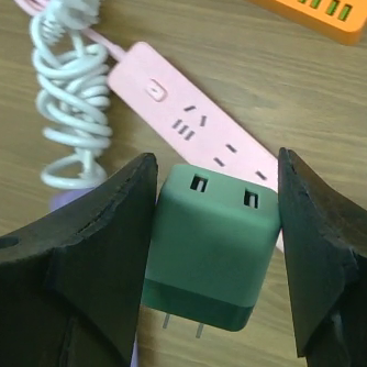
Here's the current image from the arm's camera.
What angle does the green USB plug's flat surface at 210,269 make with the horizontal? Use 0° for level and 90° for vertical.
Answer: 24 deg
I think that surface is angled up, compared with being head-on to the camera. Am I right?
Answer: no
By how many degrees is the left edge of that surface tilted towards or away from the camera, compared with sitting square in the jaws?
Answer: away by 5 deg
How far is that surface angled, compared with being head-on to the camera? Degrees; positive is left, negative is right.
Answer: 9
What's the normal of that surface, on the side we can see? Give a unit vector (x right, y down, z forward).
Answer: (-0.20, 0.40, -0.90)
